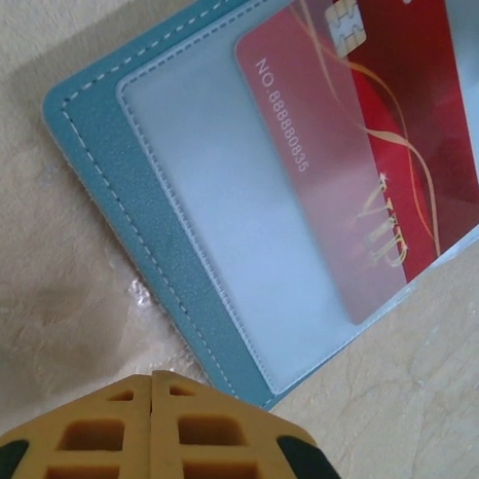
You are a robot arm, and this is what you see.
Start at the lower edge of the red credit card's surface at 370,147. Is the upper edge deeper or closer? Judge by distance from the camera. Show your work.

Normal (right, down, forward): (0.52, 0.29, -0.81)
Result: closer

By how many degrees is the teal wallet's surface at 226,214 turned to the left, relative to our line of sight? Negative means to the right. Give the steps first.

Normal (right, down, forward): (0.50, 0.29, -0.82)
Result: -29

